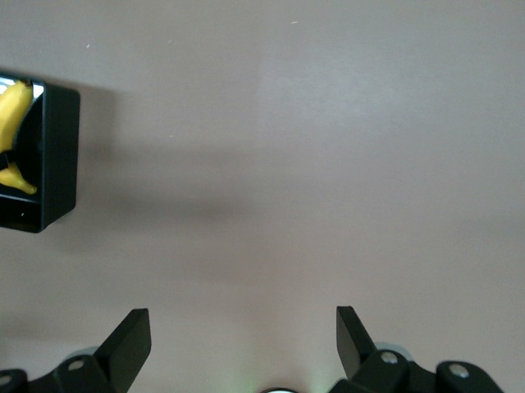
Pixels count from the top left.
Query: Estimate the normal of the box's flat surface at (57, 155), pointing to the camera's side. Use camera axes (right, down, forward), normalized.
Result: x=0.99, y=0.15, z=0.09
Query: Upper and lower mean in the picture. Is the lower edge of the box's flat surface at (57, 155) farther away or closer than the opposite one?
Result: Farther away.
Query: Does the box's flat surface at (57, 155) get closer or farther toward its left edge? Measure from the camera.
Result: Closer.
